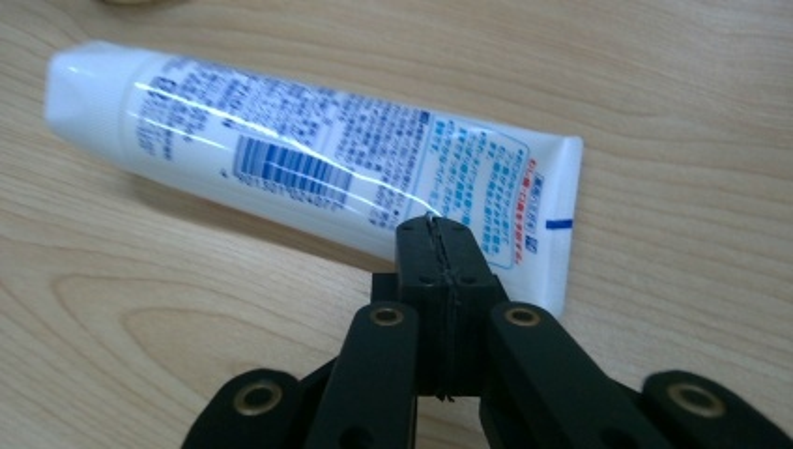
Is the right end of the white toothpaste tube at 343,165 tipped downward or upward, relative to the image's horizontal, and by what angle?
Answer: down by 10°
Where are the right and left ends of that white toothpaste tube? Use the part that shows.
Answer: 590,211 and 44,110
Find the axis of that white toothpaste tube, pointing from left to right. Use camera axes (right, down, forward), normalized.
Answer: (0.98, 0.18, 0.03)
